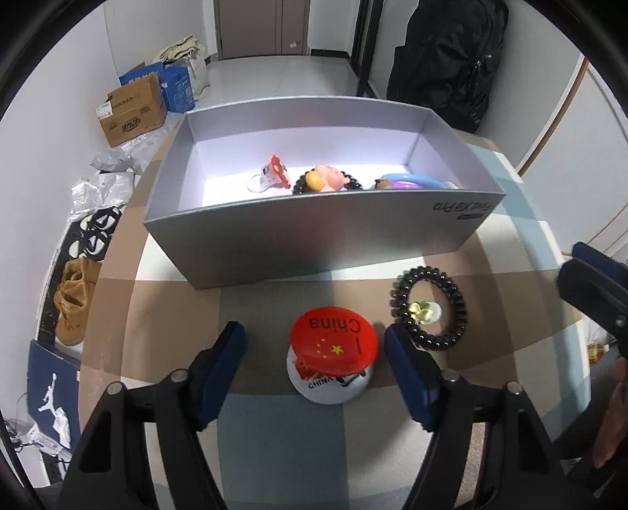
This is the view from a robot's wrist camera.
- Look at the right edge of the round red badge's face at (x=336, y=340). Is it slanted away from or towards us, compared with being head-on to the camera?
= away from us
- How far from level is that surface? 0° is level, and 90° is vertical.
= 23 degrees
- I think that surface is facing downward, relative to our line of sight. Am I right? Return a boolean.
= false
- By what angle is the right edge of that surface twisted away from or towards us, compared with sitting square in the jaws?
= away from us by 4 degrees
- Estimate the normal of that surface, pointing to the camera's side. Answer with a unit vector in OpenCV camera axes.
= x=0.08, y=-0.80, z=-0.59
